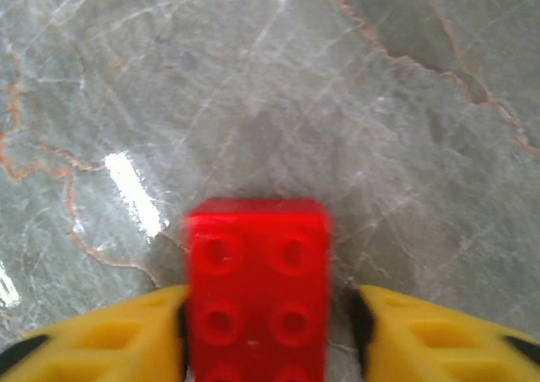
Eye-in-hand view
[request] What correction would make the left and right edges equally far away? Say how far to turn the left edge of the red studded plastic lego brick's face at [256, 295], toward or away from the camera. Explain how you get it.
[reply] Normal (right, down, forward): x=-0.04, y=0.16, z=-0.99
Result: Turn it toward the camera by 5 degrees.
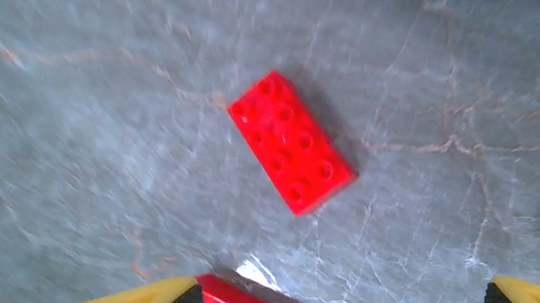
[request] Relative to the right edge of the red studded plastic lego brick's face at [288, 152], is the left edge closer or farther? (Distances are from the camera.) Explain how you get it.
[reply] Normal (right, down, forward): x=-0.41, y=-0.09, z=-0.91
Result: Farther.
